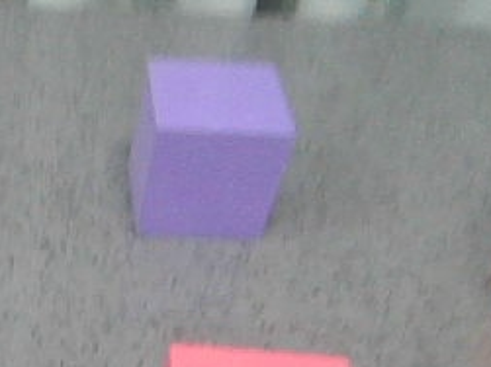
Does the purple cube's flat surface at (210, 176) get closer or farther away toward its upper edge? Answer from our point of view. Closer.
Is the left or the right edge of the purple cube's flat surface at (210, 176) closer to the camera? Left.
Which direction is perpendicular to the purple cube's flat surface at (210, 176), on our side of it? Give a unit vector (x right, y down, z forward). x=0.15, y=0.58, z=-0.80
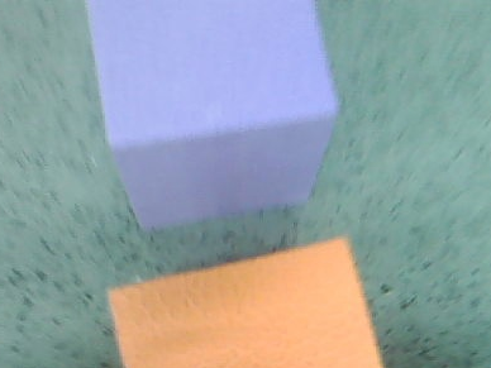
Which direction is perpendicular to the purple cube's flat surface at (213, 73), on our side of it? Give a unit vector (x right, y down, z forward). x=0.03, y=-0.36, z=-0.93
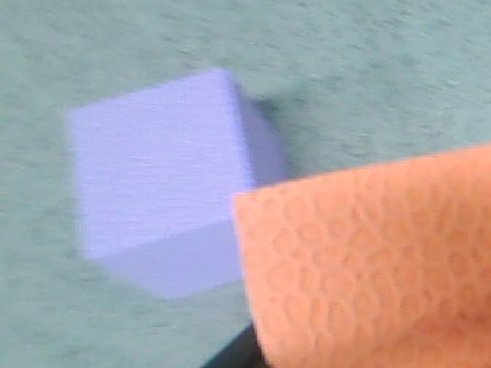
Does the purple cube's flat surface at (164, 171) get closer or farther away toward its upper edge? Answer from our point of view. Farther away.
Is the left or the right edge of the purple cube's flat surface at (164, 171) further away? Left.
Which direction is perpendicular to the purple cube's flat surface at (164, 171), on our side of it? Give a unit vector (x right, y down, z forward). x=-0.37, y=-0.36, z=-0.86
